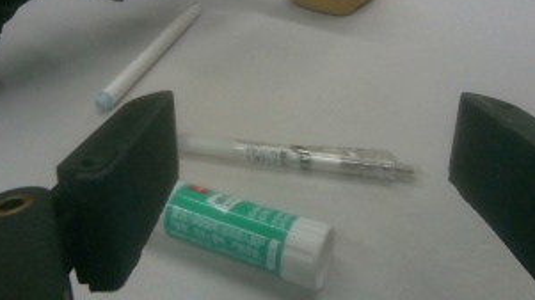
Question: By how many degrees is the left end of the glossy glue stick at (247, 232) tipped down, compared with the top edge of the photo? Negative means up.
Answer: -19

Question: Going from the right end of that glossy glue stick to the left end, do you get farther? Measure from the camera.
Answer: Yes

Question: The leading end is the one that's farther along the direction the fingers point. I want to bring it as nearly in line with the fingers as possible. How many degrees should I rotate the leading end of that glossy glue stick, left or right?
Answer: Turn it right by 64 degrees

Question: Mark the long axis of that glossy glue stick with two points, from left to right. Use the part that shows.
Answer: (167, 204) and (329, 261)

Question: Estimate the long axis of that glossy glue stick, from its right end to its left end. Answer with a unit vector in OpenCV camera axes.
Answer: (-0.89, -0.22, 0.39)

